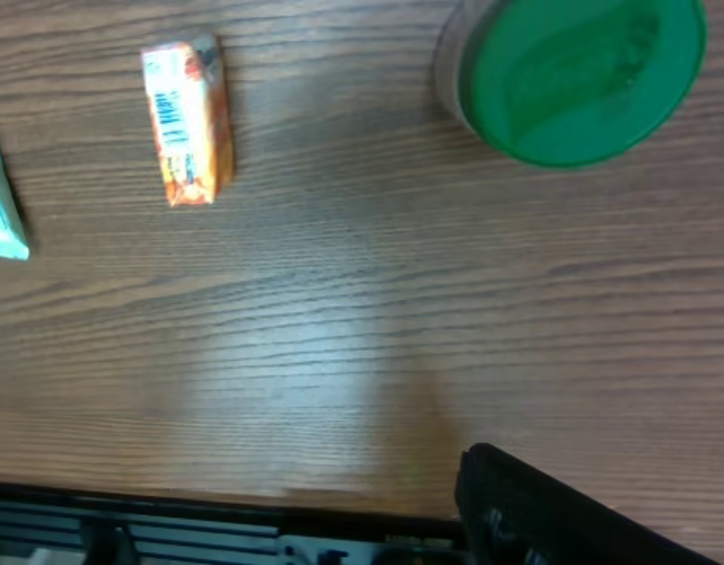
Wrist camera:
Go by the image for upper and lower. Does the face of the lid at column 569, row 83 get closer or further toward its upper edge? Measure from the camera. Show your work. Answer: Normal (right, down, forward): x=-0.12, y=0.49, z=-0.86
Result: closer
